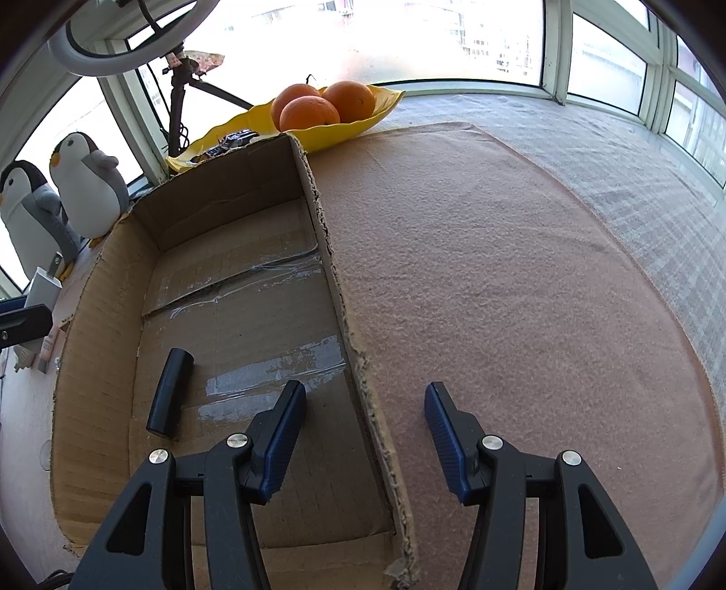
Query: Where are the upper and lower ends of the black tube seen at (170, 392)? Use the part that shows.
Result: (183, 349) and (159, 436)
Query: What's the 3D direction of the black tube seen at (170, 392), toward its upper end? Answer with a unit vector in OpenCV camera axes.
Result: (0.01, -0.76, 0.65)
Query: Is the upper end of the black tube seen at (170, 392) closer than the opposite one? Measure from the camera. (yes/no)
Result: no
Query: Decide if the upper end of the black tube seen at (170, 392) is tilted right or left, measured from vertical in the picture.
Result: right
